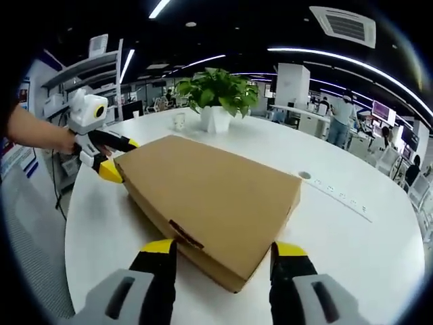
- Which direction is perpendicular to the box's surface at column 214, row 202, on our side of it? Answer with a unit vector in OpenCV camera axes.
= [-0.01, -0.88, -0.48]
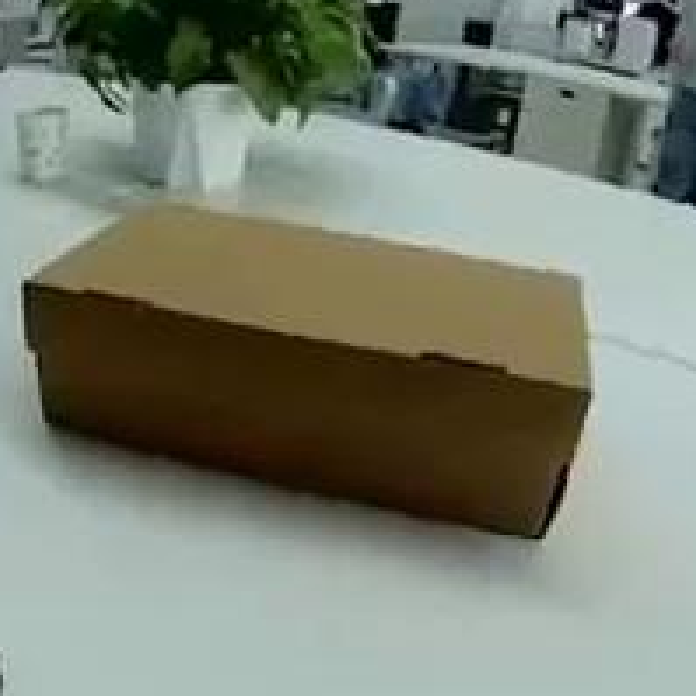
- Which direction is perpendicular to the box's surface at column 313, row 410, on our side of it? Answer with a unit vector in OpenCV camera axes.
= [-0.24, 0.46, -0.85]
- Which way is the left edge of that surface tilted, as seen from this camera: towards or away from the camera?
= away
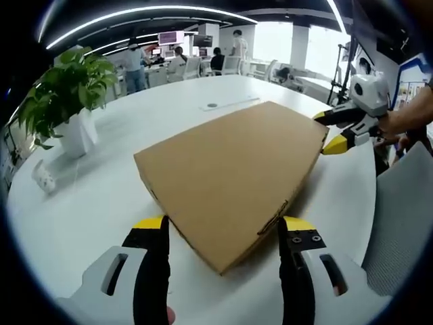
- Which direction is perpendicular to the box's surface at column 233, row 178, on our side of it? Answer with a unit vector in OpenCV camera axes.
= [0.02, -0.71, -0.70]
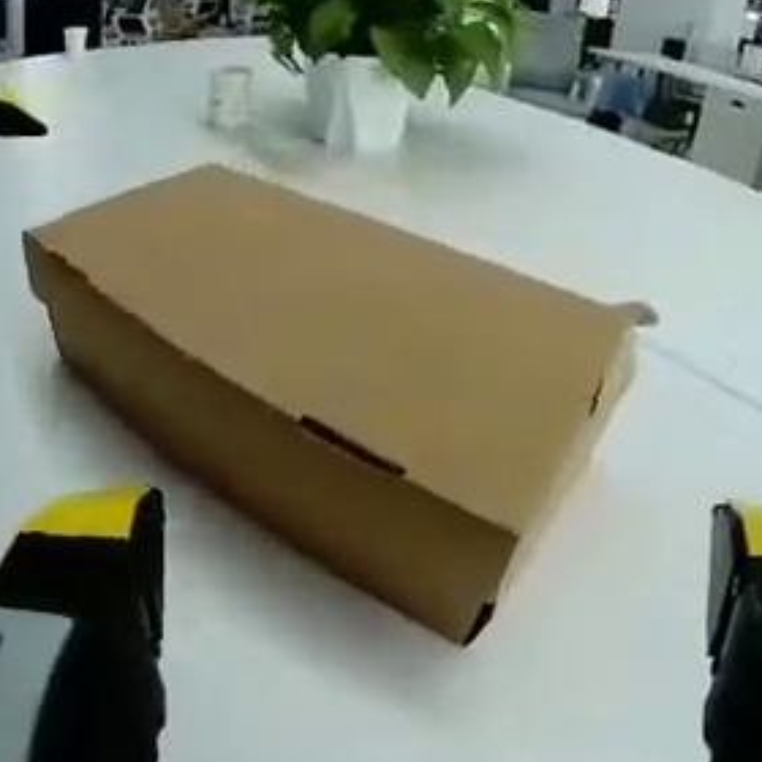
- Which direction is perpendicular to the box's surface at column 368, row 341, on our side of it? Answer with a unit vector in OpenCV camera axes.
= [0.08, -0.76, -0.64]
